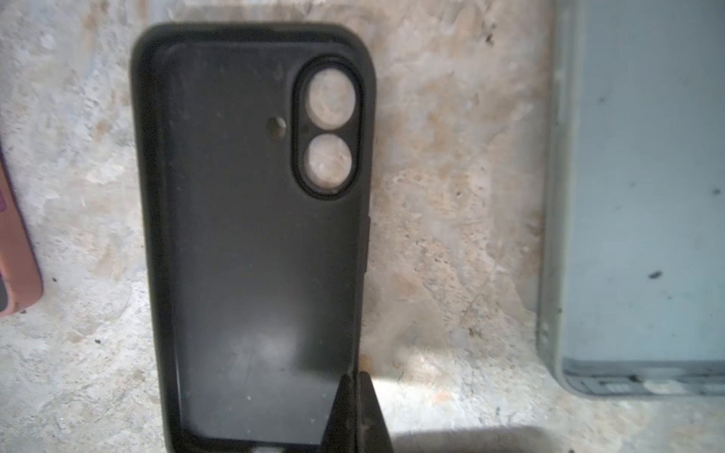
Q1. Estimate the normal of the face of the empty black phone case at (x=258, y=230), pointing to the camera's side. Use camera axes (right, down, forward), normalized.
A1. [-0.06, 0.16, -0.98]

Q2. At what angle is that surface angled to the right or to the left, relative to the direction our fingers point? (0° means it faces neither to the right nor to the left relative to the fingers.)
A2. 7° left

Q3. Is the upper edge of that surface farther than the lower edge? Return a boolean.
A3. False

